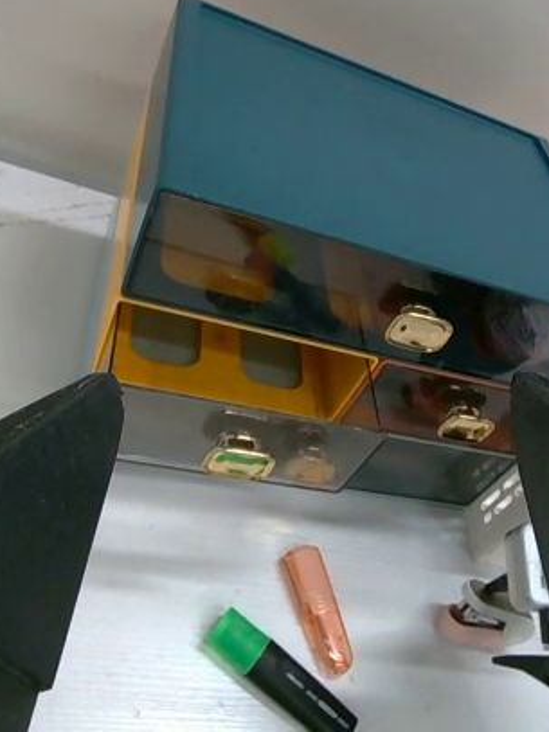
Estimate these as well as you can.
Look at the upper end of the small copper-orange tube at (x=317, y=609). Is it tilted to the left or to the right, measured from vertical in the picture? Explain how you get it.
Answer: Ends: upper (x=296, y=548); lower (x=340, y=674)
Result: left
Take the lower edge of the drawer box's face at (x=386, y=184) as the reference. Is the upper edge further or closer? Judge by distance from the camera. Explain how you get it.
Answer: Normal (right, down, forward): (0.37, -0.61, -0.71)
Result: further
